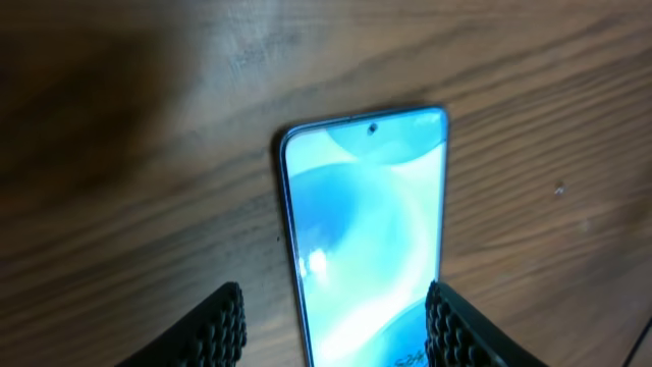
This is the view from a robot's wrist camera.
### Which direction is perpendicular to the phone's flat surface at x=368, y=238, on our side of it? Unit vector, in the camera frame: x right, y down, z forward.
(0.38, 0.33, -0.86)

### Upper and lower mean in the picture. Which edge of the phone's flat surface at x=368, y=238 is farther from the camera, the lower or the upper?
the lower edge

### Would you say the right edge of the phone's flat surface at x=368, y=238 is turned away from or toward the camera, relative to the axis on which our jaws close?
away from the camera

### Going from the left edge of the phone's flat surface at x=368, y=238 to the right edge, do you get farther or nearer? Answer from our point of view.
farther

